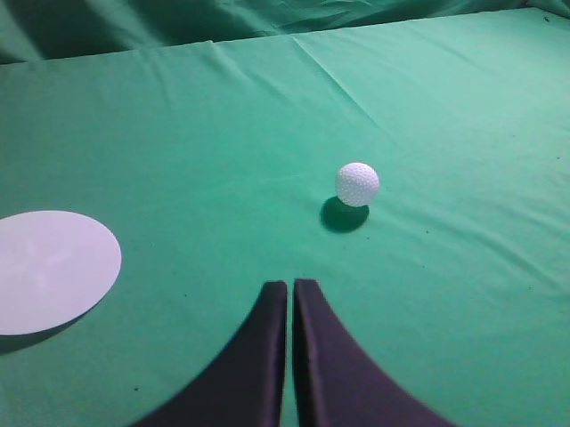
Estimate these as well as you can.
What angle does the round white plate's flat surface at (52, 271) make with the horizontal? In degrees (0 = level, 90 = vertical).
7°.
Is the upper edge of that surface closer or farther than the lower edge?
Farther.
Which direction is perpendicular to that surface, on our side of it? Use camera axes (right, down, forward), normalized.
[0.14, -0.72, -0.68]
